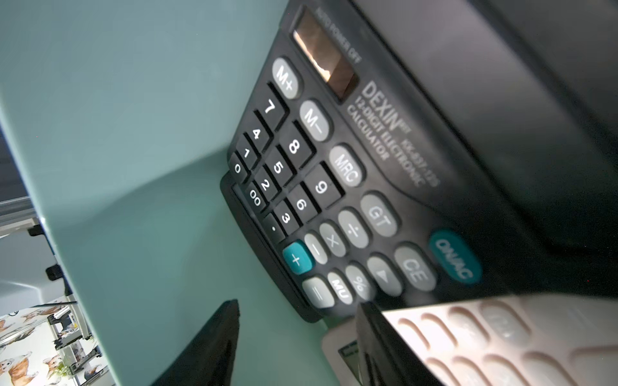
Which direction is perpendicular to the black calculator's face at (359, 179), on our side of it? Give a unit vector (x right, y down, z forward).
(-0.60, 0.35, -0.72)
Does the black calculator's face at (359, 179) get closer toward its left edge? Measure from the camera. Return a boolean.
false
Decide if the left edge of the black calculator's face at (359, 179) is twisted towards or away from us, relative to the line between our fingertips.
away
